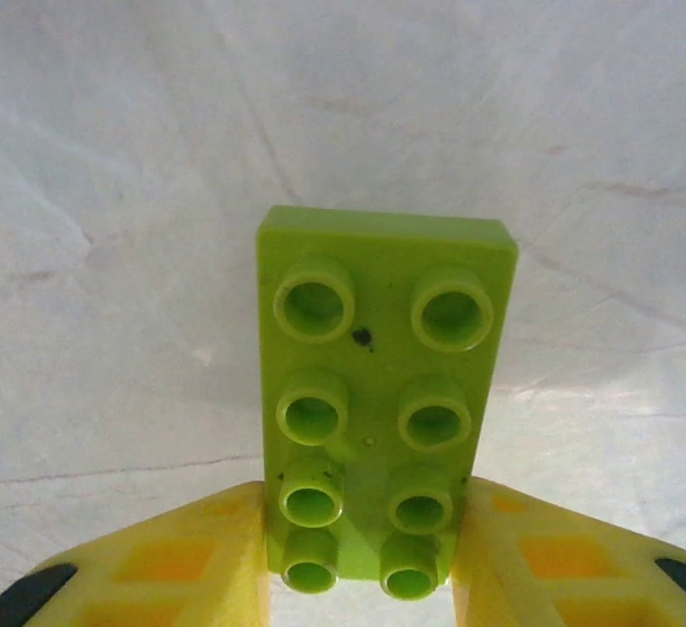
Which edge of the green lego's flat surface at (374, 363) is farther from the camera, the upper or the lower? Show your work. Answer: Normal (right, down, forward): x=-0.06, y=0.41, z=-0.91
Result: the lower edge
